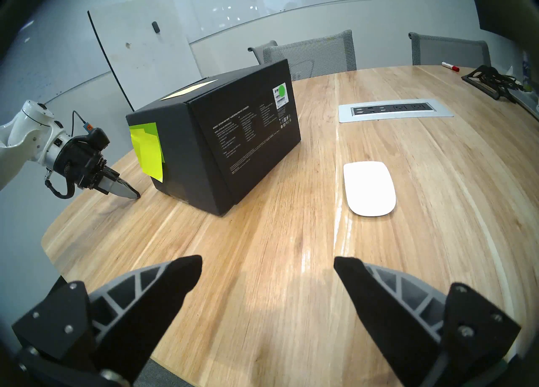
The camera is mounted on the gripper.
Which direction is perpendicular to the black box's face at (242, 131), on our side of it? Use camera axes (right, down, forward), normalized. [0.81, 0.19, -0.56]
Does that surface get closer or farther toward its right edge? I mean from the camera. Farther.
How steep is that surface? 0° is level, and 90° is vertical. 89 degrees.
